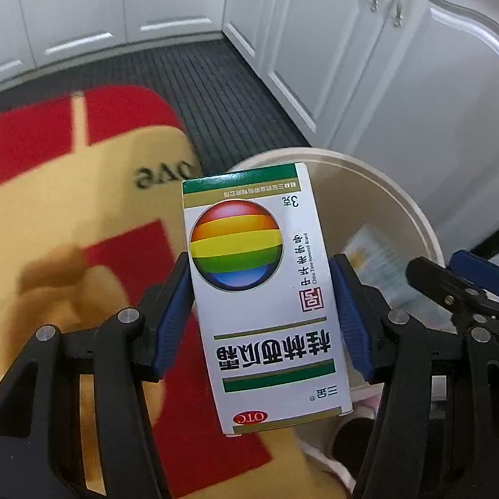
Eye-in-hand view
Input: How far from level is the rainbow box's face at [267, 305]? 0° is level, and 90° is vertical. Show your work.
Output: Normal (right, down, forward): [0.00, -0.15, -0.99]
Up: [0.13, -0.40, -0.91]
Result: 17°
